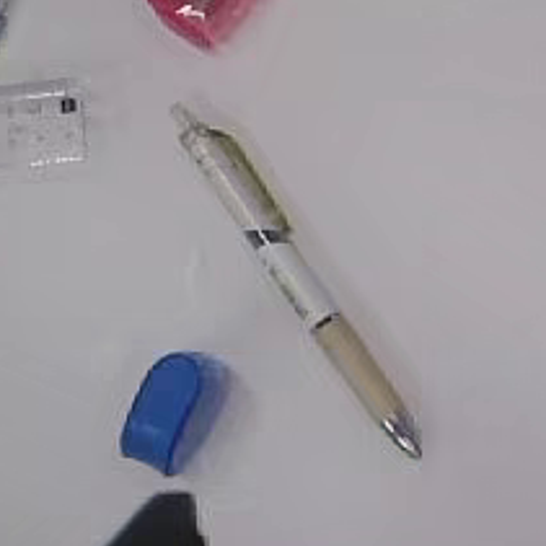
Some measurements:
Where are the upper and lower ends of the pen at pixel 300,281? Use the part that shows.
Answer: 181,101 and 416,459
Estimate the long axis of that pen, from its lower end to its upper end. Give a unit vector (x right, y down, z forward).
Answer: (-0.53, -0.81, 0.26)
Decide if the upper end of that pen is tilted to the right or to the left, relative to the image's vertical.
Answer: Left
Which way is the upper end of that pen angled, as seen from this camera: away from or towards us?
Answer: Away
